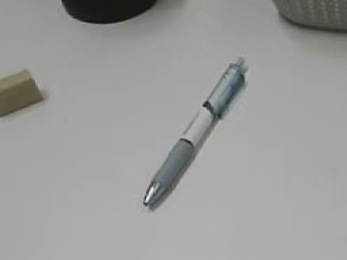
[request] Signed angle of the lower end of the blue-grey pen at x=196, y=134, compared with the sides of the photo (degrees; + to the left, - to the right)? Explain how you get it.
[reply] Ends: lower x=146, y=207; upper x=246, y=61
Result: 34
